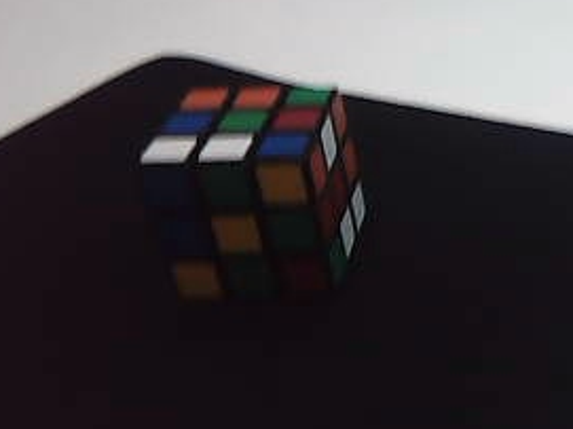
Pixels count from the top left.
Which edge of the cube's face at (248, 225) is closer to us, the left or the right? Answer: Right.
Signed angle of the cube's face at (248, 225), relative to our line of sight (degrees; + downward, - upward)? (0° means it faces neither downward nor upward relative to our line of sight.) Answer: 34
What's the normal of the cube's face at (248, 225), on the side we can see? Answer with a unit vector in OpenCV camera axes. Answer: [-0.20, 0.54, -0.82]
